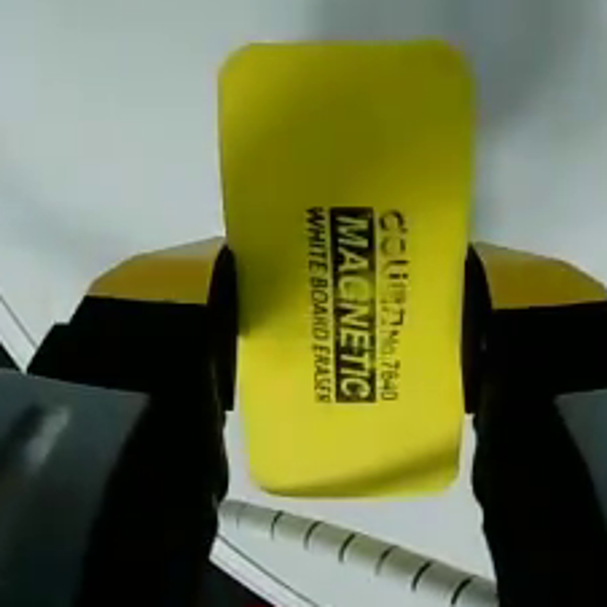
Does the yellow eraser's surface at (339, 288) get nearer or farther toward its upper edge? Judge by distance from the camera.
nearer
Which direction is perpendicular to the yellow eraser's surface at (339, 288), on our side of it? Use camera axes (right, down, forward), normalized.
x=-0.10, y=0.41, z=-0.91
